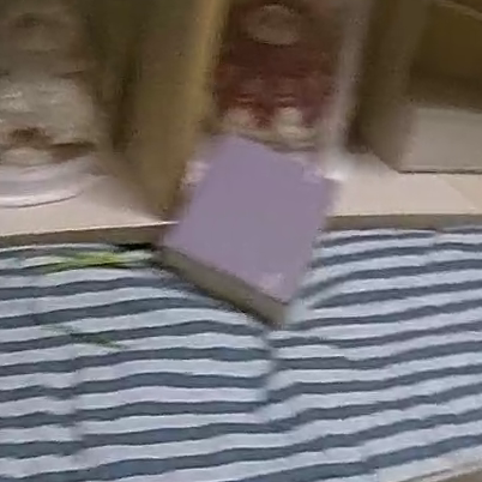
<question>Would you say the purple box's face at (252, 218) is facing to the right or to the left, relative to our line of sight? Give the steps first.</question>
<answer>Normal (right, down, forward): (0.29, -0.59, -0.75)
Result: to the right</answer>
